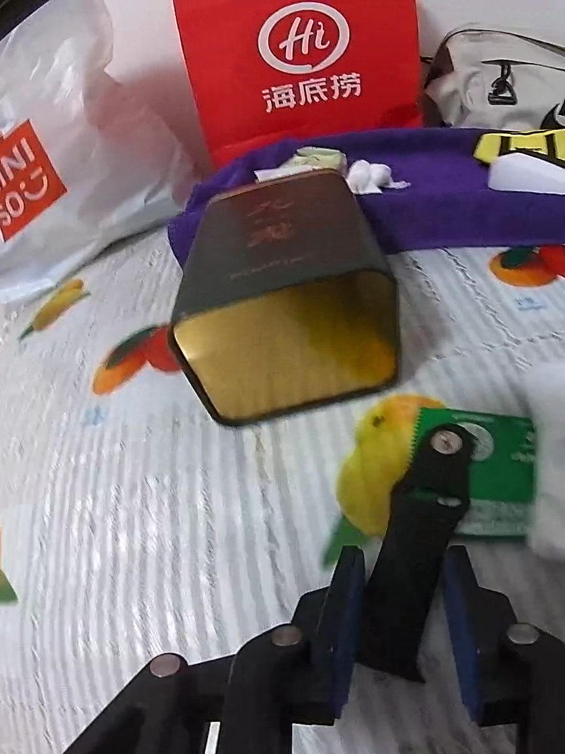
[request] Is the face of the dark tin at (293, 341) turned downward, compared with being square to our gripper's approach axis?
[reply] Yes.
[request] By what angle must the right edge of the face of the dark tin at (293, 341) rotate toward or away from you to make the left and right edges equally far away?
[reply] Turn it 6 degrees toward me.
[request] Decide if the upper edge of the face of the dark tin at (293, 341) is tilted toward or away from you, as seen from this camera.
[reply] Toward me.
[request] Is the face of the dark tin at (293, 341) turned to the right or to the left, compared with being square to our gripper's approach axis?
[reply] To the right.
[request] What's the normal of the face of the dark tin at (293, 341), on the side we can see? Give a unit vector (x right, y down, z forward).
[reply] [0.08, 0.71, -0.70]
